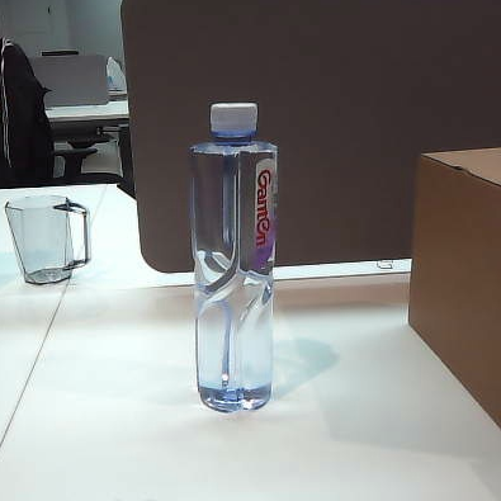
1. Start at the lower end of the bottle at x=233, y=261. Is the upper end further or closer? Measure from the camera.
closer
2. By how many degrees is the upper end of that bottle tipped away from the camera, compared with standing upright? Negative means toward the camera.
-2
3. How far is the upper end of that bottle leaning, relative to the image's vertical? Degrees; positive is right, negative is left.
-1
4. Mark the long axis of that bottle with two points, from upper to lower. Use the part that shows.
x=232, y=104 and x=235, y=411
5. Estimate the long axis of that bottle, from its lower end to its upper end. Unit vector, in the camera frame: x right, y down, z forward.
x=0.00, y=-0.94, z=-0.33
